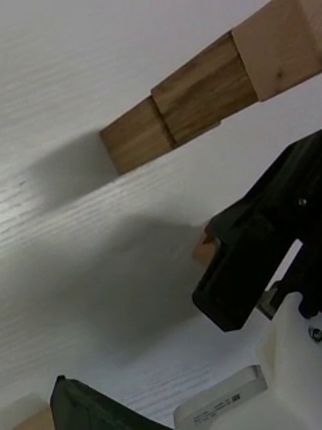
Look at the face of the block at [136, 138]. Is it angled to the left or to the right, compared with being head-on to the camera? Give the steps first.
Normal (right, down, forward): [-0.77, 0.42, -0.48]
Result: left
